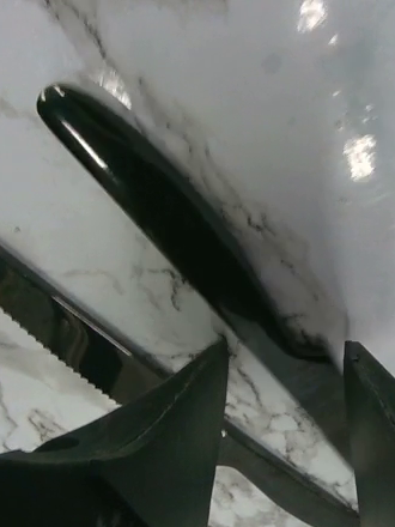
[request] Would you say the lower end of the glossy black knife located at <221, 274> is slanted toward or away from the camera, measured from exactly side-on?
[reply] away
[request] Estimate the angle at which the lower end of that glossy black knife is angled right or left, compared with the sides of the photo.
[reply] 40° right
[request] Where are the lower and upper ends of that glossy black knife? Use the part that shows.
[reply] <364, 446> and <59, 79>
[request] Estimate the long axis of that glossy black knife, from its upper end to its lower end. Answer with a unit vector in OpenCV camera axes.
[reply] (0.59, 0.70, 0.40)
